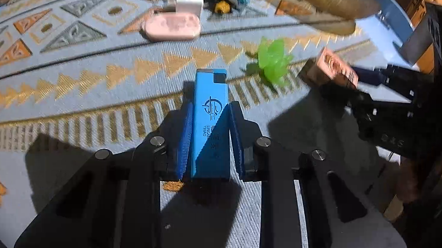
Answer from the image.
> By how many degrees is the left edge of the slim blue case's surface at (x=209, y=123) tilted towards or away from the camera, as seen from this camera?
6° towards the camera
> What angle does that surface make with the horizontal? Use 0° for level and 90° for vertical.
4°
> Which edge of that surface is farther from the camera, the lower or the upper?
The upper edge
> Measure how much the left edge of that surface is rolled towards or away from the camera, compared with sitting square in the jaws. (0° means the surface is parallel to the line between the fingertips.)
5° towards the camera
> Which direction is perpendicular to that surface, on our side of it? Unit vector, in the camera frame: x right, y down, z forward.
x=0.15, y=-0.30, z=-0.94
